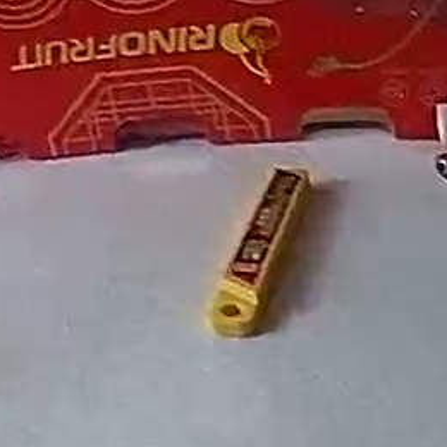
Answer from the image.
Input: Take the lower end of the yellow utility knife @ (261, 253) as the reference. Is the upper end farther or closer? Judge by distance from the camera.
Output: farther
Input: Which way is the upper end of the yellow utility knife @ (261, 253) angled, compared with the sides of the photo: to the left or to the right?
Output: to the right
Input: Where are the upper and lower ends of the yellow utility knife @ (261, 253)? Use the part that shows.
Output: (296, 168) and (224, 339)
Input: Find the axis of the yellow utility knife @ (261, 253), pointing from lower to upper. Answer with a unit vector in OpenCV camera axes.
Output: (0.25, -0.52, 0.81)
